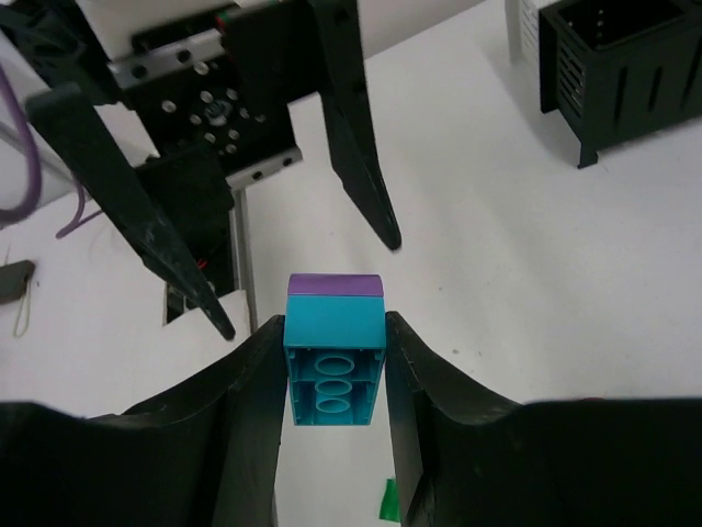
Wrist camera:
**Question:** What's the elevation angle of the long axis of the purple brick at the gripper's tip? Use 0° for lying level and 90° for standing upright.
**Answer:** 25 degrees

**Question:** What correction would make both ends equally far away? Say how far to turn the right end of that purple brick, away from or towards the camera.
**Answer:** turn it 2 degrees towards the camera

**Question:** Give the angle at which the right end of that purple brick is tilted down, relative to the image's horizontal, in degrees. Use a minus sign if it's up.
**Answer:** 1

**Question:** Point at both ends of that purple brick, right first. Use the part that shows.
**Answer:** column 383, row 285 and column 288, row 284

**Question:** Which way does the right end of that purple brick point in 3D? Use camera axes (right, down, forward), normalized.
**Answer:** x=1.00, y=0.01, z=0.06

